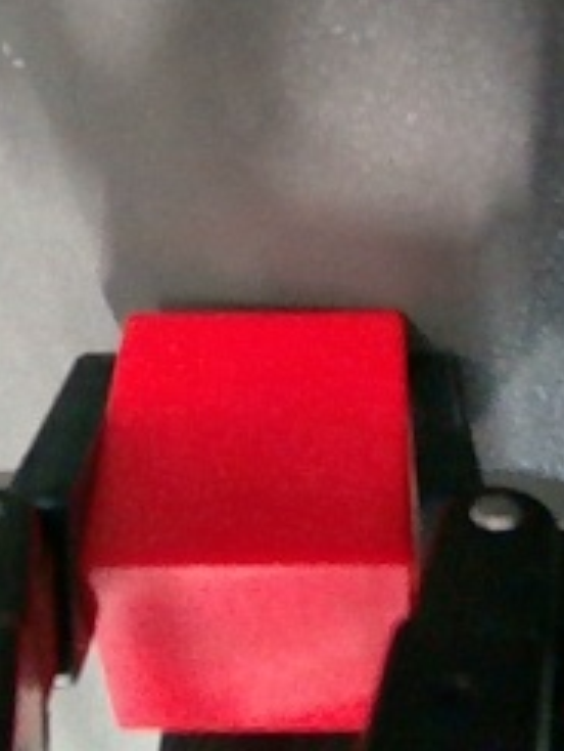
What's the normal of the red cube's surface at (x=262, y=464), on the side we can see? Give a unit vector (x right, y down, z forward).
x=-0.05, y=-0.61, z=-0.79
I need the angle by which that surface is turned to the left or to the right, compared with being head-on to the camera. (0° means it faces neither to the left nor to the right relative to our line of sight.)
to the left by 4°
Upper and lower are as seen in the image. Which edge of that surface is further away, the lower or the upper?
the upper edge
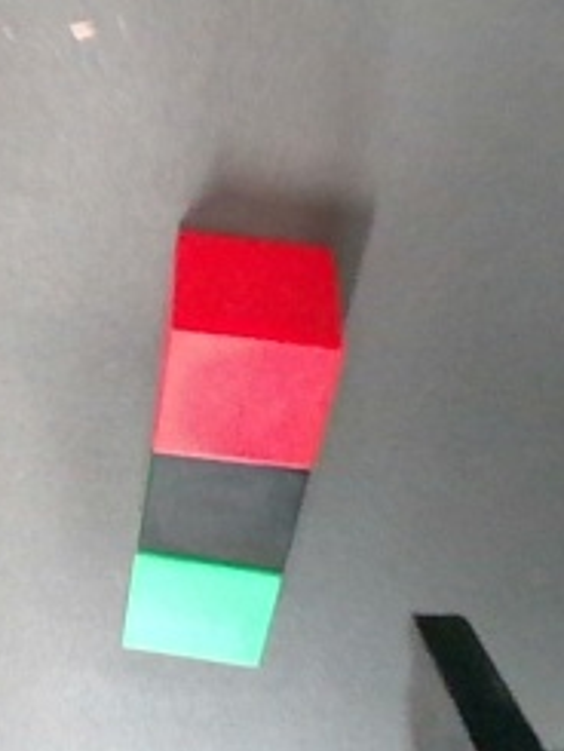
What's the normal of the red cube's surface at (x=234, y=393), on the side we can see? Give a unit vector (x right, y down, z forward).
x=0.00, y=0.69, z=-0.72
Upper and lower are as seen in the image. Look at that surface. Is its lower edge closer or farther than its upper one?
farther
